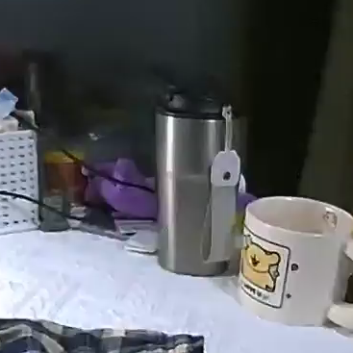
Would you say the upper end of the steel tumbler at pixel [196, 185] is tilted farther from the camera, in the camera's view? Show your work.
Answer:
Ends: upper [194, 95]; lower [195, 276]
Axis, lower to upper (right, down, forward): [-0.01, -0.97, -0.26]
Result: No.
